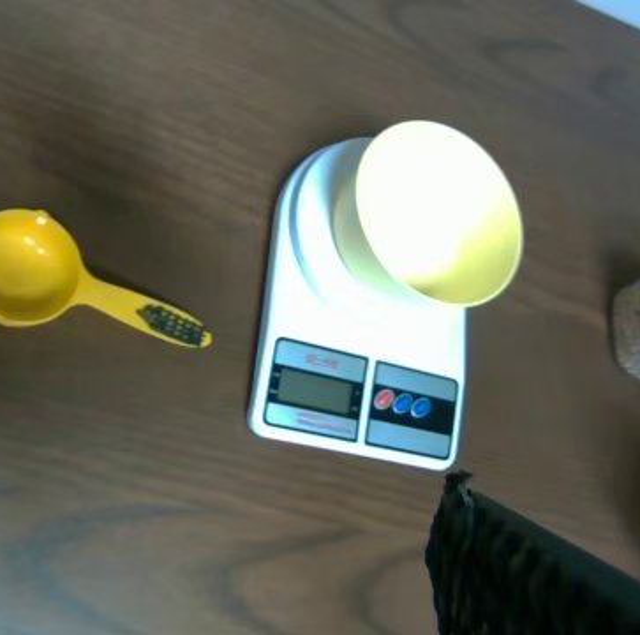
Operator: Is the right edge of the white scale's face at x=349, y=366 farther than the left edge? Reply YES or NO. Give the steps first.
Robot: Normal (right, down, forward): x=0.51, y=-0.11, z=-0.85
Result: YES
